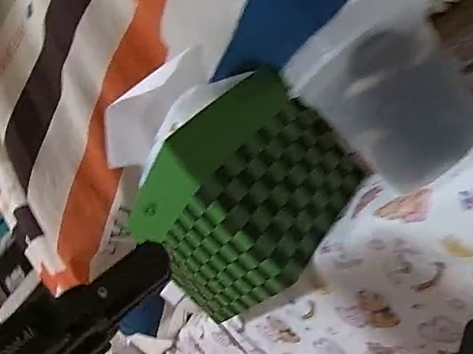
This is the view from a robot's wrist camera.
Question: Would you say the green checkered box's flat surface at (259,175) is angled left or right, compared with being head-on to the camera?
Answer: right

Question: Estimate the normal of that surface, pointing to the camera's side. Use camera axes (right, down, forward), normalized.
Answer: [0.40, -0.40, -0.82]

